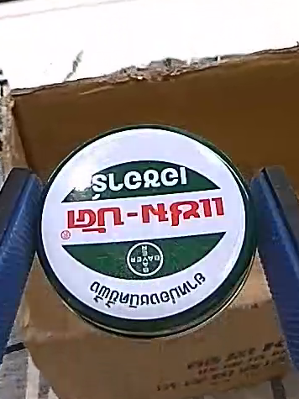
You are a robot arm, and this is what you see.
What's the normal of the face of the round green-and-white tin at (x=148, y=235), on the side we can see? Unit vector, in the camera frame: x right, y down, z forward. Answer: (-0.07, -0.34, -0.94)
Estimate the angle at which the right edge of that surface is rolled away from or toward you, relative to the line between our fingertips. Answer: 6 deg toward
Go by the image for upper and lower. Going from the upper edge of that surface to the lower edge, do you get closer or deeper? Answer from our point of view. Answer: Closer
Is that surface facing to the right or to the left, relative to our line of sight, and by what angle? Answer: 5 deg left
